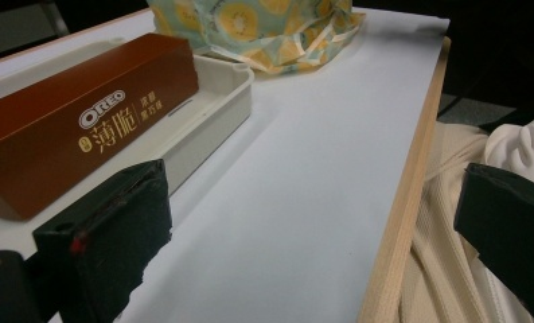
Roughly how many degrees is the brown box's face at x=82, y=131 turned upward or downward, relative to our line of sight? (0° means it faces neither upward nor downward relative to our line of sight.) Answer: downward by 15°
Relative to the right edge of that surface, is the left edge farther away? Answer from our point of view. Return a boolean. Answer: false
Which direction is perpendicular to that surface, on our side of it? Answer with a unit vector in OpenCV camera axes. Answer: [0.88, 0.27, -0.39]
